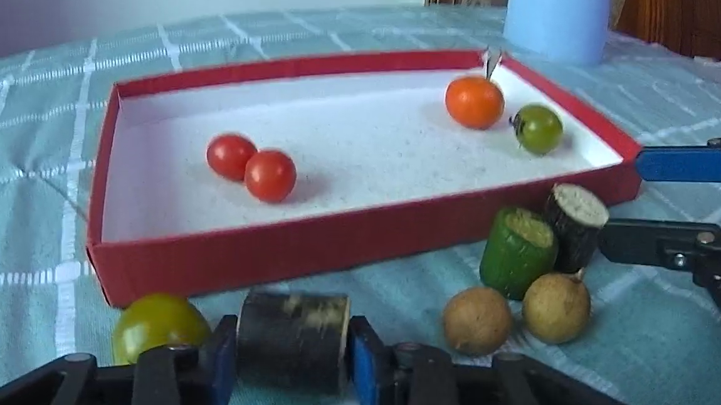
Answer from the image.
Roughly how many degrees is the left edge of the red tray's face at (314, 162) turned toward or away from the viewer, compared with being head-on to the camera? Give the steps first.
Normal (right, down, forward): [0.09, -0.81, -0.58]
Result: toward the viewer by 4 degrees

